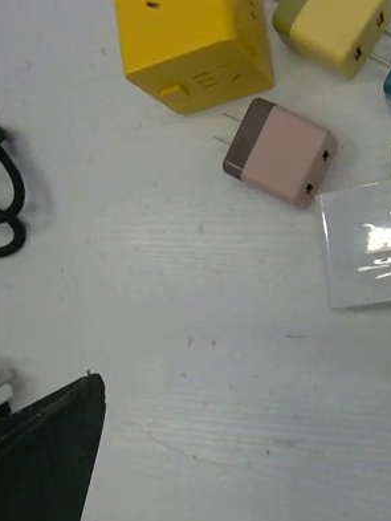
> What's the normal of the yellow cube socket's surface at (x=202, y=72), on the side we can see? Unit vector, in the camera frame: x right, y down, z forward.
(0.12, 0.98, -0.16)
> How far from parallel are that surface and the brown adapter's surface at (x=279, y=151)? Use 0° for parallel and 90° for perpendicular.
87°.
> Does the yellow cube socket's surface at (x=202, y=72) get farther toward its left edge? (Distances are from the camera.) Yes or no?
No.
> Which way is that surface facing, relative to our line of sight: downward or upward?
Down.
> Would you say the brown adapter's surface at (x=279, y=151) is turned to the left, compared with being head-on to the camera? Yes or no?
Yes.
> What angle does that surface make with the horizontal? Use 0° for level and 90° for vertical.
3°.
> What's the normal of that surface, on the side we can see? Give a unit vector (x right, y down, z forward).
(-0.41, -0.04, -0.91)
